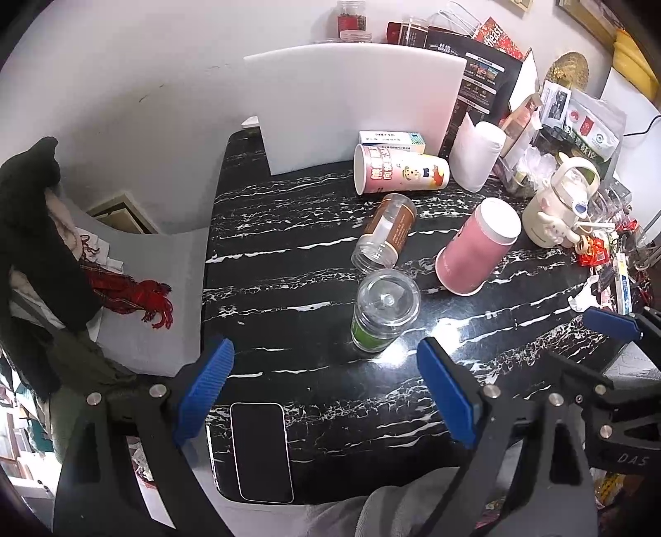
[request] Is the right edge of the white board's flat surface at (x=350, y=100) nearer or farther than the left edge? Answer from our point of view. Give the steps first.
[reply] Normal (right, down, forward): (0.09, 0.92, -0.39)
Result: farther
